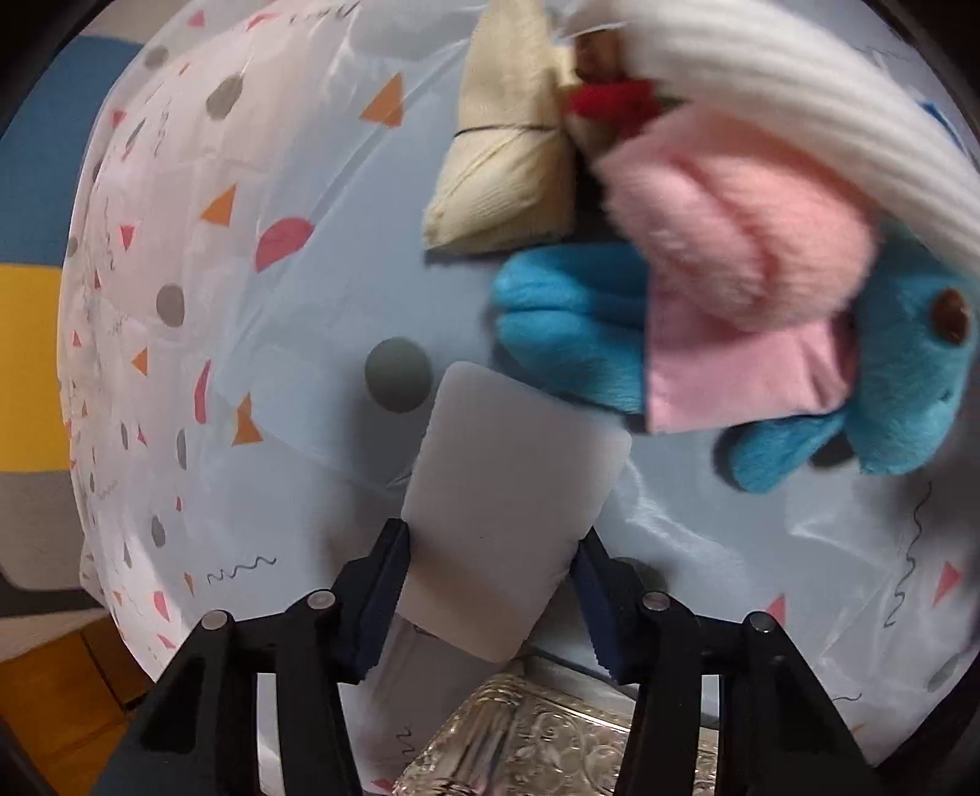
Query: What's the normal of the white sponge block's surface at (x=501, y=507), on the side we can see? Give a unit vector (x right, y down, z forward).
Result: x=-0.25, y=0.06, z=-0.97
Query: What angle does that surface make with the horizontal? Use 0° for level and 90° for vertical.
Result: 3°
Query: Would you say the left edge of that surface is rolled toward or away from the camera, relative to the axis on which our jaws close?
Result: away
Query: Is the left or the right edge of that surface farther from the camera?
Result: left
